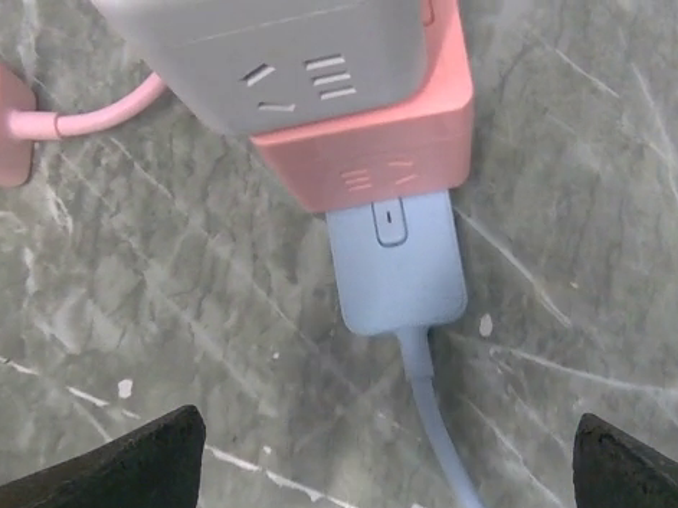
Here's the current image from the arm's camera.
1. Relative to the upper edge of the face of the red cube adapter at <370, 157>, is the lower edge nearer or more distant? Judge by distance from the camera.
more distant
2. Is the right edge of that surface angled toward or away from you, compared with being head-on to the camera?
away from me
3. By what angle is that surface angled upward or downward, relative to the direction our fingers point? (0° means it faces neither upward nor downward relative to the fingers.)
34° downward
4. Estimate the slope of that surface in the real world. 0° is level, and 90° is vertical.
88°
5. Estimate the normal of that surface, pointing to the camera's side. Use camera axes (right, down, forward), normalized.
x=0.13, y=0.96, z=-0.26
